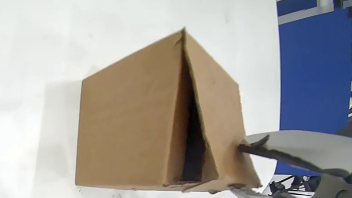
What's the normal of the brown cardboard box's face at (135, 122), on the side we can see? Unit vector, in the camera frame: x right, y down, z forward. x=-0.52, y=-0.33, z=-0.78
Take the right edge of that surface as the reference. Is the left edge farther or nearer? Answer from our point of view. farther
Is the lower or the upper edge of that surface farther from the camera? the upper edge
